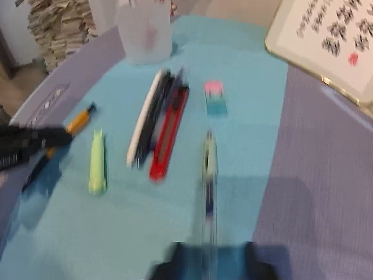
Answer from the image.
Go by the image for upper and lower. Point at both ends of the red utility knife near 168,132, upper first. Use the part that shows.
184,85 and 155,181

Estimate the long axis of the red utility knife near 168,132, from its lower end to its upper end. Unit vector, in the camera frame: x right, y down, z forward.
[0.17, -0.80, 0.58]

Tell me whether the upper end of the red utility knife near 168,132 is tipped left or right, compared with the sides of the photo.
Right.

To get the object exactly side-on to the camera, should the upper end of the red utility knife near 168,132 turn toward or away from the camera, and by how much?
Turn it 39 degrees toward the camera.

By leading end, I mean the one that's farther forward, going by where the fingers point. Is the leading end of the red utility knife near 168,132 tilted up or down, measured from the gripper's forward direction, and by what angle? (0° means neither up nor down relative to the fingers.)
54 degrees up.

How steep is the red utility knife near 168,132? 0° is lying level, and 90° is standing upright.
1 degree.

